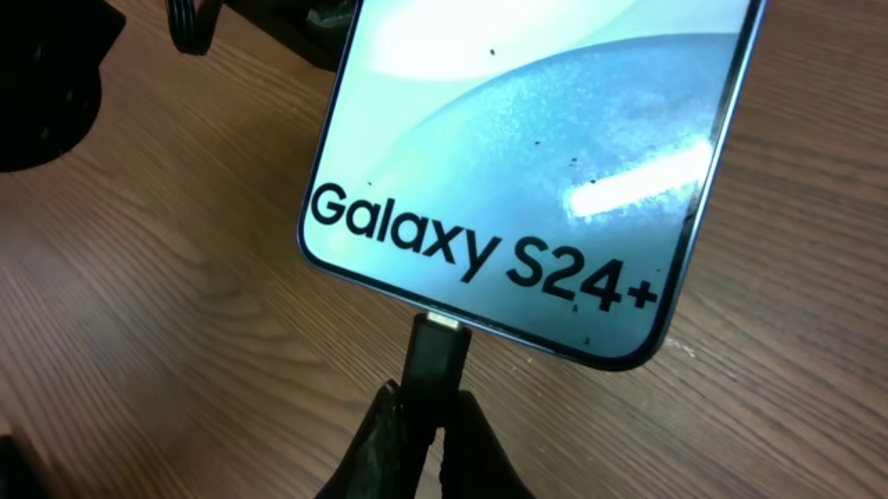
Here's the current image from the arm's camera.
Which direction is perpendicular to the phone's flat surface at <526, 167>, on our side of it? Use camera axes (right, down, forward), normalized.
x=-0.29, y=-0.05, z=-0.96
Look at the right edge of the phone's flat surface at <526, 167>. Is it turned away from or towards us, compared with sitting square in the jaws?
towards
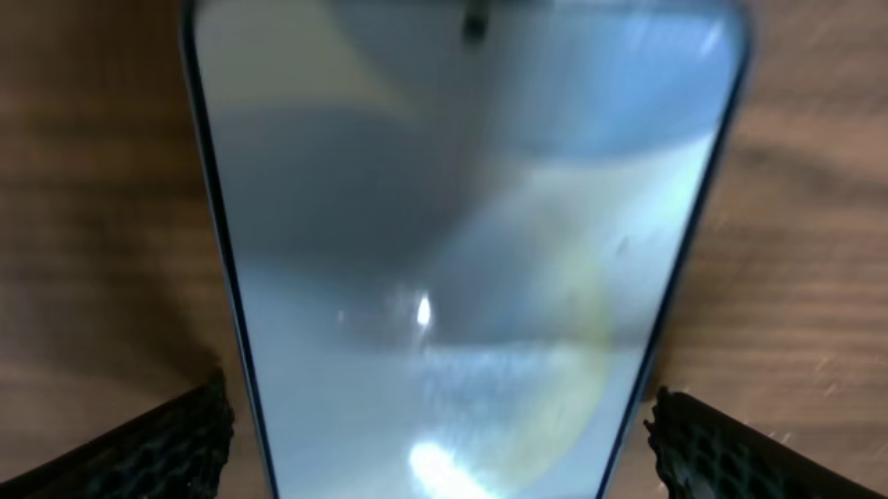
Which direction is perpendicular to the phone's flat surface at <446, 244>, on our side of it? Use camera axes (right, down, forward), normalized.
x=0.03, y=0.44, z=-0.90
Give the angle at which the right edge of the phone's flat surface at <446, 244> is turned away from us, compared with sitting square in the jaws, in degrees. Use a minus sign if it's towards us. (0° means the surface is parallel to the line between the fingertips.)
2
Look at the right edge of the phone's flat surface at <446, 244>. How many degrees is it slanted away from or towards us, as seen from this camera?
away by 2 degrees
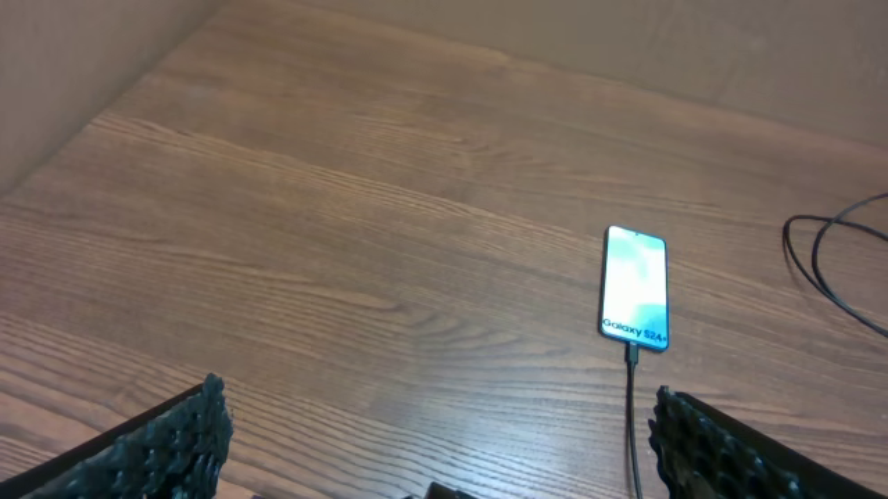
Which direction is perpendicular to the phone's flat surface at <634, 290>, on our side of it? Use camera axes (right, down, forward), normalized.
x=0.08, y=-0.58, z=-0.81
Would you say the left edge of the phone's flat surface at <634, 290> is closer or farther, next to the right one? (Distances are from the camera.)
closer
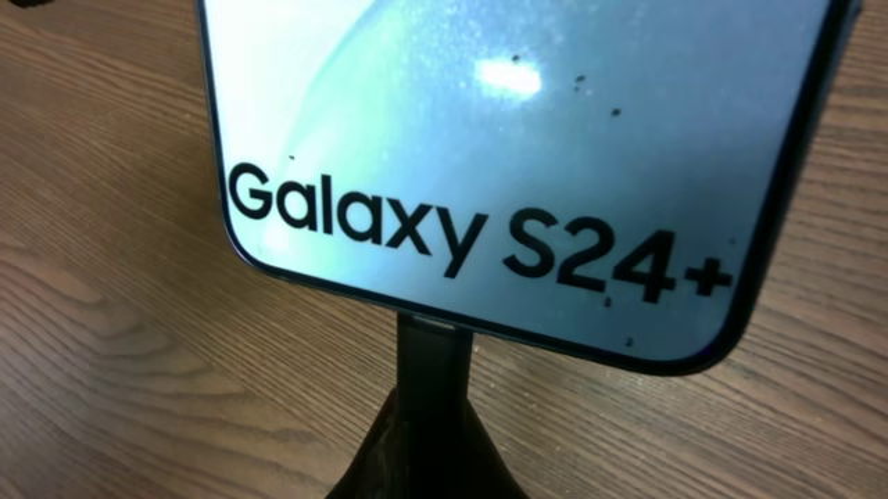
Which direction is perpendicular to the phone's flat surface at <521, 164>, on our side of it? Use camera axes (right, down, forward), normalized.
x=-0.33, y=0.30, z=-0.89
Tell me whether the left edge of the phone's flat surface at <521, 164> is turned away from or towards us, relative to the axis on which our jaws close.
away
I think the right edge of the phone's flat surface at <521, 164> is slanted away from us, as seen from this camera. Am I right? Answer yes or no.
no
